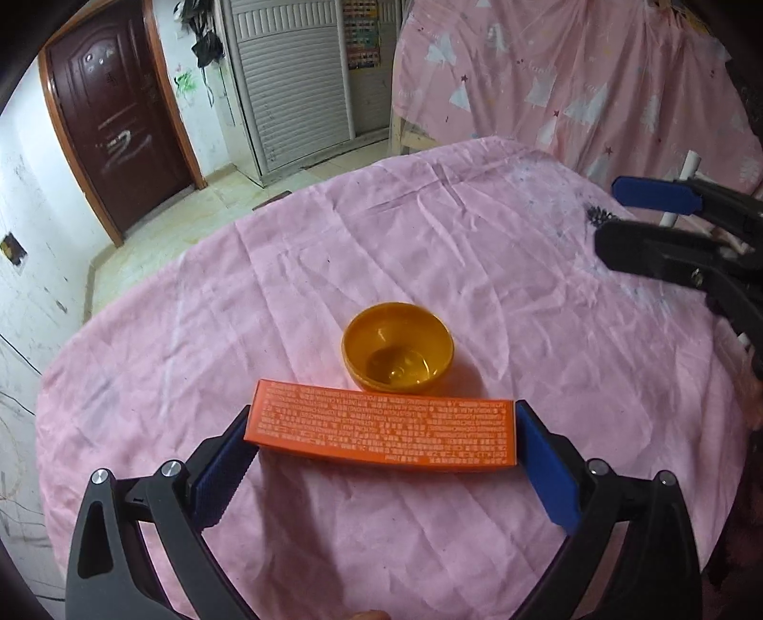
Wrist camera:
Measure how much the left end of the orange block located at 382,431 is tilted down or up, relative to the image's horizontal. up by 5 degrees
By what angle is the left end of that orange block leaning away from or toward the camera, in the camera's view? away by 3 degrees
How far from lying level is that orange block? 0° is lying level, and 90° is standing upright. 0 degrees
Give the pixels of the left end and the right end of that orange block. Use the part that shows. 248,410 and 518,435
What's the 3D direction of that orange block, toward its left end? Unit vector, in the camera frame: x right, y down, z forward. x=-0.99, y=-0.07, z=0.08
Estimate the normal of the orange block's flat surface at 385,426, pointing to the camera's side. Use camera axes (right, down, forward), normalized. x=-0.02, y=-0.59, z=-0.81
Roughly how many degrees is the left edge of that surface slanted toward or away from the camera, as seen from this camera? away by 1 degree
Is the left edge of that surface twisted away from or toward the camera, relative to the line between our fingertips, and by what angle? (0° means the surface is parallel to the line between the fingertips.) away by 2 degrees
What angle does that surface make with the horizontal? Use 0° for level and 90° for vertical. 1 degree
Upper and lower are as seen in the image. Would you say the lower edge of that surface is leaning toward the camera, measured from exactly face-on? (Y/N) Y
